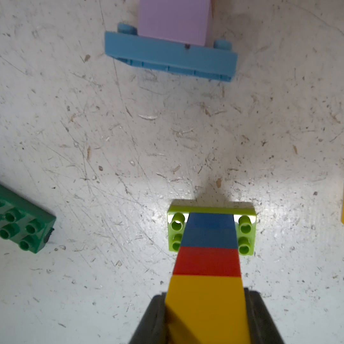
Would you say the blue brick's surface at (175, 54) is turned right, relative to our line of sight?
No
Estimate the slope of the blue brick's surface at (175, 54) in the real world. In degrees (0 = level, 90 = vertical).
1°
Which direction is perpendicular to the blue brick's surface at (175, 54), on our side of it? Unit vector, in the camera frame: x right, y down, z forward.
[-0.18, 0.28, -0.94]
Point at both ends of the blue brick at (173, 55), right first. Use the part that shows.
(236, 67) and (104, 42)
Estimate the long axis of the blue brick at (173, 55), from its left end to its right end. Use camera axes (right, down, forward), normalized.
[0.97, 0.17, -0.15]
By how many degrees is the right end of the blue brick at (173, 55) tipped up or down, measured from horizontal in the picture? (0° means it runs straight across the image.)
11° down
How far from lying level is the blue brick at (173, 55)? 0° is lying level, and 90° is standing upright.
0°
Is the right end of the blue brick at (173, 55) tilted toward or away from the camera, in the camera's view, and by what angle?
12° toward
